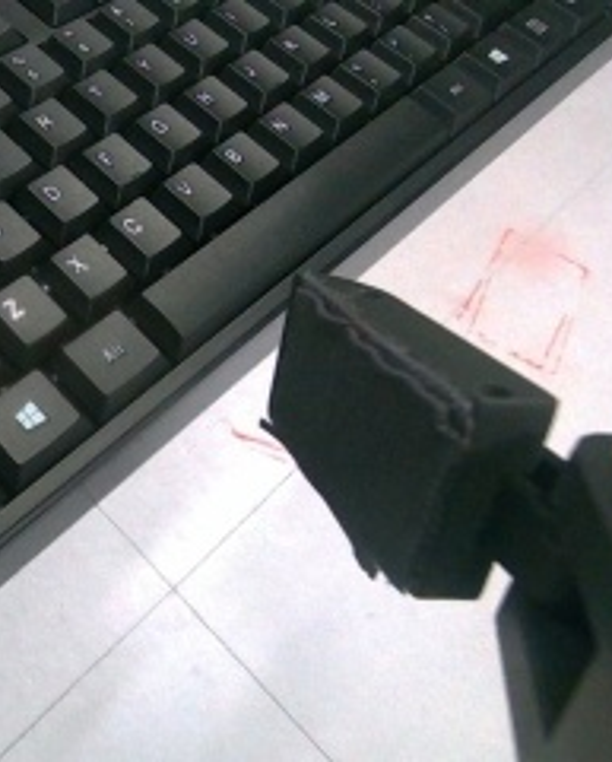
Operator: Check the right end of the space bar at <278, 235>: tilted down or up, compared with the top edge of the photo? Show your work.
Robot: Ends: right <435, 114>; left <147, 335>
Result: up
